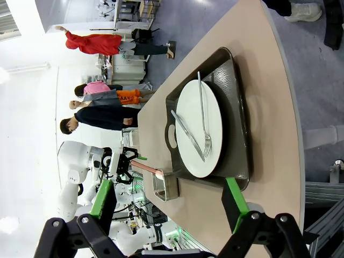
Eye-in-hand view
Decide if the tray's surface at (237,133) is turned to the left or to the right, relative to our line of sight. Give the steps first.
Normal (right, down, forward): [-0.90, 0.05, -0.43]
Result: left
